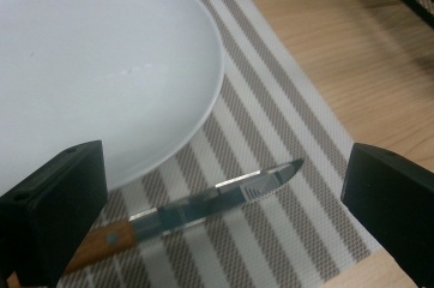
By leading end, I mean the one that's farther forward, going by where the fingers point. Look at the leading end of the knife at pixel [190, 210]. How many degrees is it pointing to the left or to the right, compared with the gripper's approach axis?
right by 65 deg
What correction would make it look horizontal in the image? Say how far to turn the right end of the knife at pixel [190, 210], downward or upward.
turn it down by 22 deg
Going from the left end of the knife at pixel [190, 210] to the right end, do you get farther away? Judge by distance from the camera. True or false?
true
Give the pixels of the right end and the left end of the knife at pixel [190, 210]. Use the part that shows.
[304, 164] and [62, 260]
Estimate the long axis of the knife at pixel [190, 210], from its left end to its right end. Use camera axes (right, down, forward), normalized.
(0.87, -0.27, 0.41)
